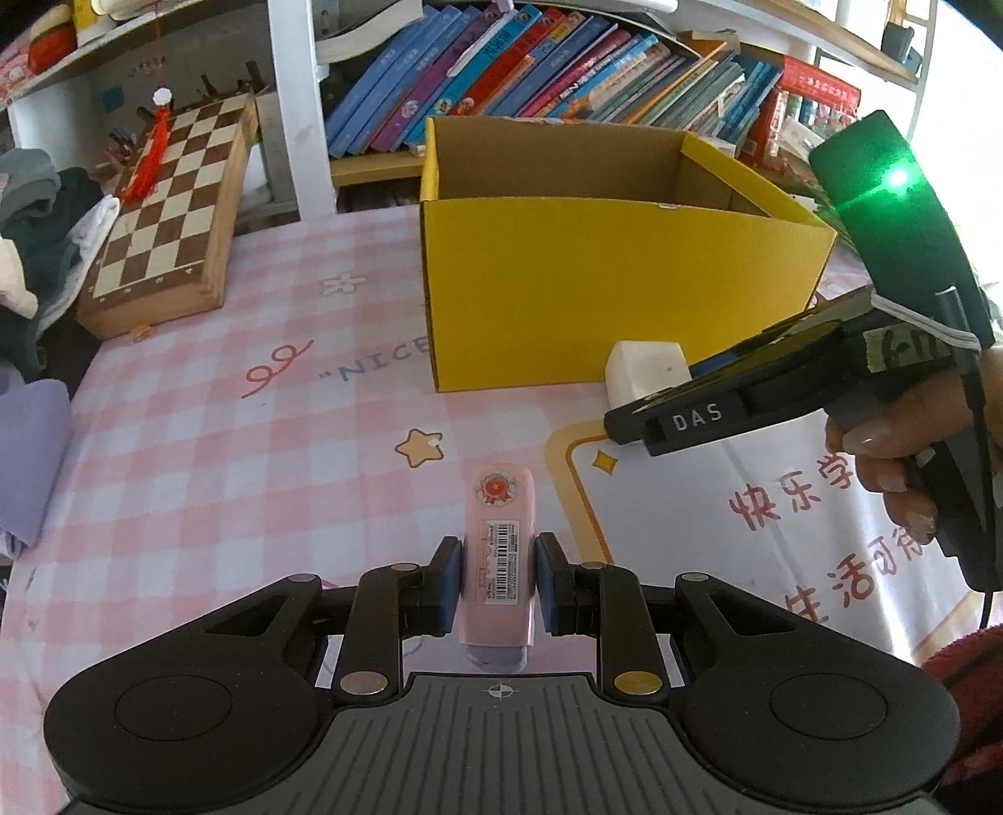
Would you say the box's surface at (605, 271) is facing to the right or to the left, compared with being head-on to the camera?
to the right

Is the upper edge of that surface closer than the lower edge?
yes

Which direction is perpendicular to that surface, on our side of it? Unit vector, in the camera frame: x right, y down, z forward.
(0.12, 0.73, -0.67)

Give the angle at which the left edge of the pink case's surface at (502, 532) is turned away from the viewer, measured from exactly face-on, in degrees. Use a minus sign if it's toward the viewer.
2

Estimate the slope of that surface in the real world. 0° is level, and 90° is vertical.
10°

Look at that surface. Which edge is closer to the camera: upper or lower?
the lower edge

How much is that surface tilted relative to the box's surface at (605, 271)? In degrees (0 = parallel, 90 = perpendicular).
82°

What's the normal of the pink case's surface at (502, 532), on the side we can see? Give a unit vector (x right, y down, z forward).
(-0.03, -0.56, -0.83)

